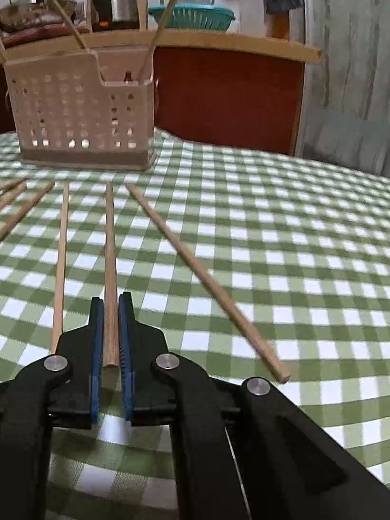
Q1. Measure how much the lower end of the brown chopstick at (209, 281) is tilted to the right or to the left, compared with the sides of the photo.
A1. Right by 39°.

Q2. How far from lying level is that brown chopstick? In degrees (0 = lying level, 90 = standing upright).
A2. 0°.

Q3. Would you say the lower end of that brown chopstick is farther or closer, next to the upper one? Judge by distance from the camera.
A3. Closer.

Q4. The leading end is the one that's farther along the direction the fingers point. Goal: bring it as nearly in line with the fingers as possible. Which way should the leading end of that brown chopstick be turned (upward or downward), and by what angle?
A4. Turn it down by 20°.

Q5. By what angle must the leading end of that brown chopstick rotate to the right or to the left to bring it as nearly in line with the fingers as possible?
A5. Turn it right by 19°.

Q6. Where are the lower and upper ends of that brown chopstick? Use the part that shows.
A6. (286, 381) and (126, 184)

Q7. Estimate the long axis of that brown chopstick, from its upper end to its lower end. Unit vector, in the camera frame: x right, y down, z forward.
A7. (0.52, 0.60, -0.60)

